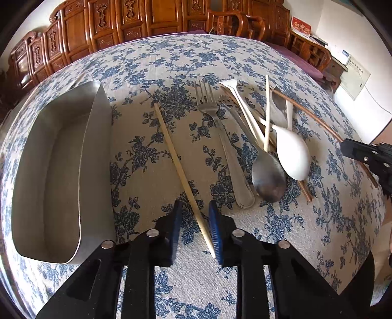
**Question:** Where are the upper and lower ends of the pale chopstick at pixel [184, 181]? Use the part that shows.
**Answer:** [155, 103] and [216, 257]

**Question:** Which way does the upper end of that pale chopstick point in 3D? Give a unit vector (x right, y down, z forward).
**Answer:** (-0.37, -0.80, 0.47)

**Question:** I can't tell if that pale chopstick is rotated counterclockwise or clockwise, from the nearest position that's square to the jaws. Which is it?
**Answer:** CCW.

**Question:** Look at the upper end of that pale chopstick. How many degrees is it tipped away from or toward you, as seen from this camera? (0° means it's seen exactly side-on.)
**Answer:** 31 degrees away.

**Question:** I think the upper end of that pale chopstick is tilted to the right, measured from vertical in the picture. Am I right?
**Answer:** No.

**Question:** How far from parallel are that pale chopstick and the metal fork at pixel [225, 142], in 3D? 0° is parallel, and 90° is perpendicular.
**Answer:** 9 degrees.

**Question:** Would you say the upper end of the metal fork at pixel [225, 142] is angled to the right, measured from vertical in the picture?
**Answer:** No.

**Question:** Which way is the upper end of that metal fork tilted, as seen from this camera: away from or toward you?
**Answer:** Away.

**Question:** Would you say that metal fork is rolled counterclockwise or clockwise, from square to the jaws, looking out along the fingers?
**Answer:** CCW.

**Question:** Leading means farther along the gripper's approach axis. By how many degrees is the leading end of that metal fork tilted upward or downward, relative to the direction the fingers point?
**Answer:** 47 degrees up.

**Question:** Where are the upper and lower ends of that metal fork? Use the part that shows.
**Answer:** [197, 80] and [248, 207]

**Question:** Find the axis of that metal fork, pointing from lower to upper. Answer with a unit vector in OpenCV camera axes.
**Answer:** (-0.22, -0.84, 0.49)

